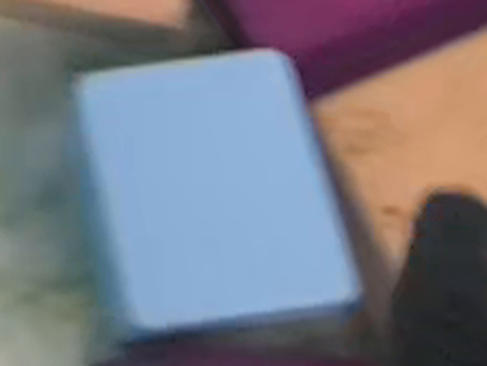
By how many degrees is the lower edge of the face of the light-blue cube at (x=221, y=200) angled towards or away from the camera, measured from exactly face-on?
10° towards the camera
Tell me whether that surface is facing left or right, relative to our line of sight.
right
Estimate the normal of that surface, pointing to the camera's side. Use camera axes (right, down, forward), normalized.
[0.15, -0.18, -0.97]
